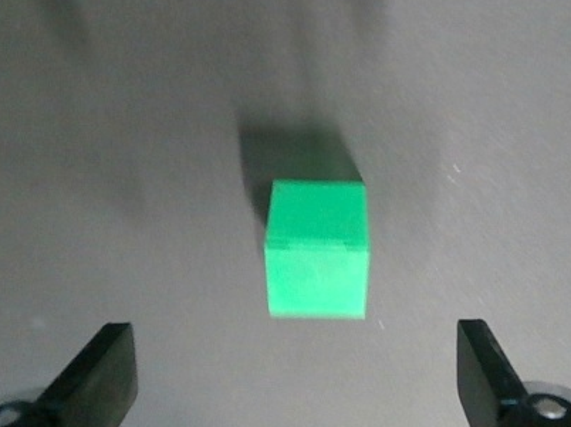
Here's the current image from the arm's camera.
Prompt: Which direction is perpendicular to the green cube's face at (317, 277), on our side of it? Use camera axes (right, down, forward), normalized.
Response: (-0.08, 0.59, -0.80)

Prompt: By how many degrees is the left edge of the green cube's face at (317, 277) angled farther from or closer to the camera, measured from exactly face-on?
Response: farther by 3 degrees

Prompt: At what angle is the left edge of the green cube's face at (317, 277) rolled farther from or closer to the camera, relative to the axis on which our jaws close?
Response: farther by 1 degree

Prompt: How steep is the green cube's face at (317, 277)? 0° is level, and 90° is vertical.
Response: 6 degrees

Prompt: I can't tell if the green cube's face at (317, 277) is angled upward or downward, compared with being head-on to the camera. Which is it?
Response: down

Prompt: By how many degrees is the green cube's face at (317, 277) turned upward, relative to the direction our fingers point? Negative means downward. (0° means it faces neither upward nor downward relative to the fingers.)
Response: -24

